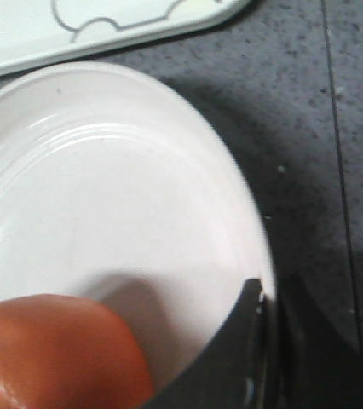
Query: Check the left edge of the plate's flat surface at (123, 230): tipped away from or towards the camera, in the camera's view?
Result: Away
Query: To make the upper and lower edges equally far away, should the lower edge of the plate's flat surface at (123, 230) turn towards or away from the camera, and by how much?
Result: Turn it 7 degrees away from the camera
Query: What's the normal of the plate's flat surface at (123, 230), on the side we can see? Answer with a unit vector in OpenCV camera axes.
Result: x=-0.58, y=-0.14, z=-0.80
